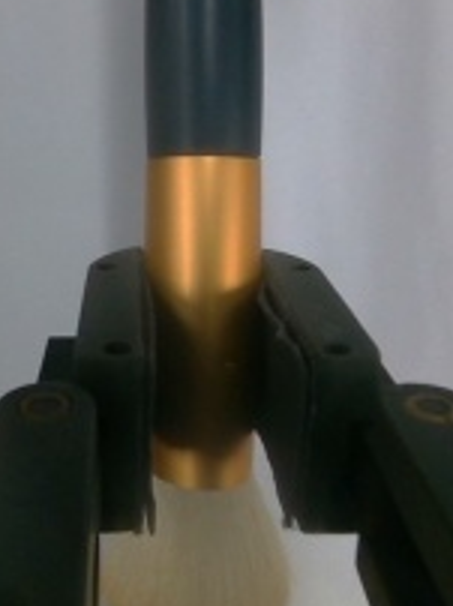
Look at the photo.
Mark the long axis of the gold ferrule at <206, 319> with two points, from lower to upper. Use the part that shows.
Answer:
<202, 488> and <211, 157>
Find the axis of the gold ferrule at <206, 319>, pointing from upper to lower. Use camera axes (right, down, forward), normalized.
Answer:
x=-0.03, y=0.99, z=0.13
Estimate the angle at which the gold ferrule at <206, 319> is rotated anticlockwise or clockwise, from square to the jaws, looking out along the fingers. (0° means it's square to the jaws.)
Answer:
1 deg clockwise
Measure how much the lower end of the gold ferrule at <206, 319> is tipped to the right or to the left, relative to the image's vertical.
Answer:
2 deg to the left
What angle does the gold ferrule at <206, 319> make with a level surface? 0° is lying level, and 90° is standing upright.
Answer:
5 deg
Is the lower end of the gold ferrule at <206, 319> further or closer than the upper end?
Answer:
further
